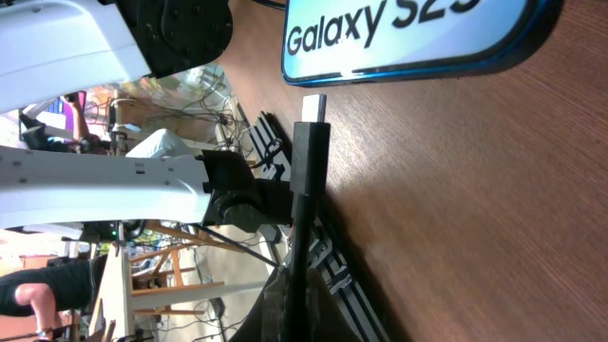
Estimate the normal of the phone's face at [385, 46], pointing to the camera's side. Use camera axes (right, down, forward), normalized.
[-0.80, 0.00, -0.60]
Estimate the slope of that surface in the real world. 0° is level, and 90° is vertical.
7 deg
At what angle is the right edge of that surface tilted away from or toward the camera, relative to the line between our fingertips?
Toward by 54 deg
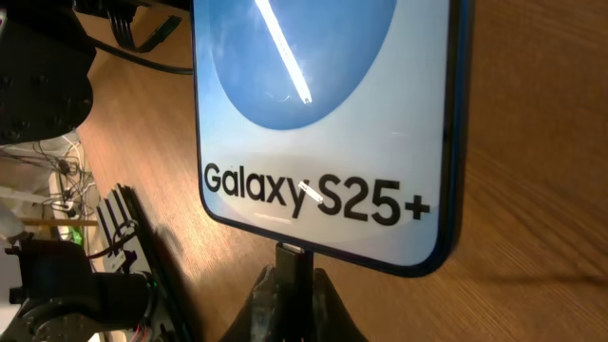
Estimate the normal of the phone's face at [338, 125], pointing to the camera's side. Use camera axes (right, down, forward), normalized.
[-0.58, 0.06, -0.81]
